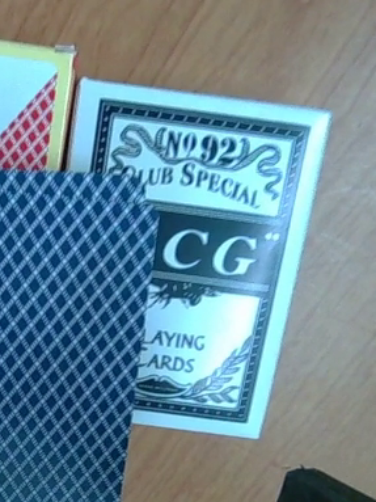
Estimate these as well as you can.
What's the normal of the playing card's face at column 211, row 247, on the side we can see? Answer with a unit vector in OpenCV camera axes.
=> x=0.27, y=0.08, z=-0.96
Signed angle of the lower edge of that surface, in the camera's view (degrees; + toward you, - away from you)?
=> -4
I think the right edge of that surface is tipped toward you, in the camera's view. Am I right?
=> No.
